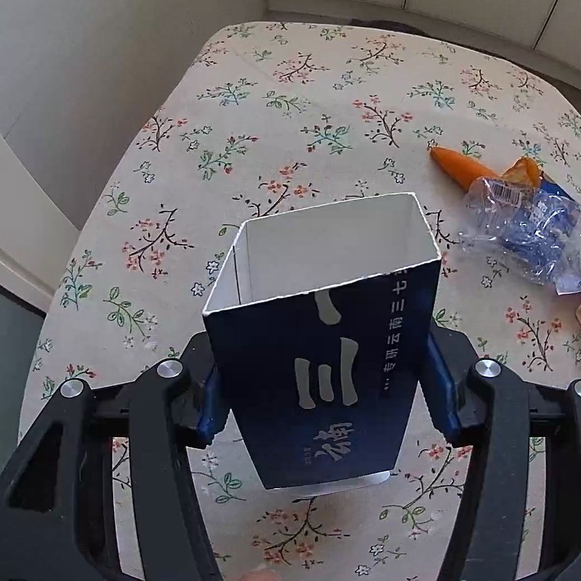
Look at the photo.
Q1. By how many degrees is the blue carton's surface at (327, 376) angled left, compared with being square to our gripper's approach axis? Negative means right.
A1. -9

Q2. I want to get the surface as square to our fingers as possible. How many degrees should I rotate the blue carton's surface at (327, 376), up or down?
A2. Turn it up by 5 deg.

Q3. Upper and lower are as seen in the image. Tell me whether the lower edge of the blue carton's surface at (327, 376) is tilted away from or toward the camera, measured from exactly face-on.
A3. Away from the camera.

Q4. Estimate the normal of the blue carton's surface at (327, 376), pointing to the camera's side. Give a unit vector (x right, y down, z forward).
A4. [0.06, 0.53, -0.84]

